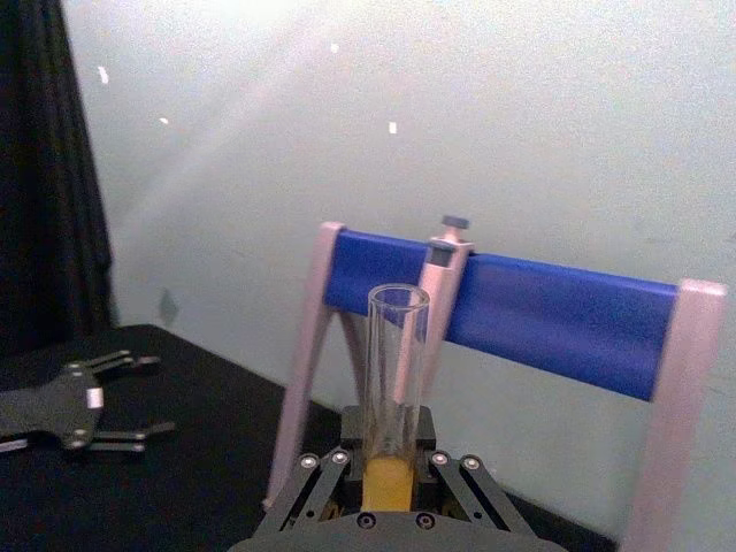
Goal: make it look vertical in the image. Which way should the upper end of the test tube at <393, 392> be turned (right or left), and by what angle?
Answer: turn it left by 4°
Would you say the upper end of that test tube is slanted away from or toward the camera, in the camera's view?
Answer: toward
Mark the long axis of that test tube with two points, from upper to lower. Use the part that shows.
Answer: <400, 284> and <385, 512>
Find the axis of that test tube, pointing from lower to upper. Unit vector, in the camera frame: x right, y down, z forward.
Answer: (0.04, -0.94, -0.33)
